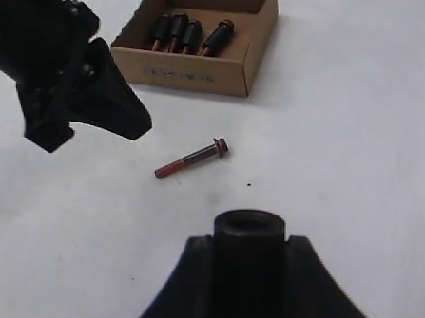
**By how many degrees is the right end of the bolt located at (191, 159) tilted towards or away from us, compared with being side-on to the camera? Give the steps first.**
Ends: right (226, 144); left (155, 175)
Axis, left to right (right, down, forward): [0.92, -0.40, 0.05]
Result: 0°

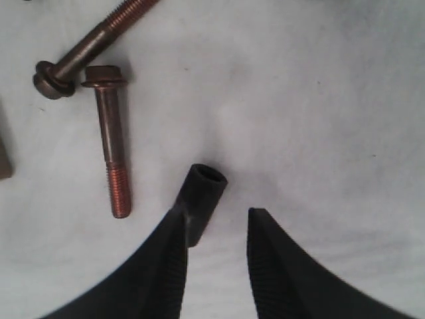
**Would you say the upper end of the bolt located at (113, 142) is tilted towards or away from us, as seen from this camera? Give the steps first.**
Ends: upper (102, 66); lower (122, 218)
Axis, lower to upper (right, down, forward): [-0.07, -0.97, -0.23]
Result: towards us

